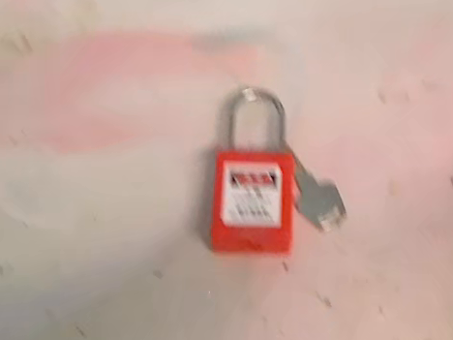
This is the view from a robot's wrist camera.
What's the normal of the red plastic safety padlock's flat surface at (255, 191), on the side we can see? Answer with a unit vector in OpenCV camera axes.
[-0.05, -0.50, -0.86]

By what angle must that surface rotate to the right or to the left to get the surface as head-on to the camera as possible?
turn it to the right by 1 degree

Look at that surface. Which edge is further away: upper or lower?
the upper edge

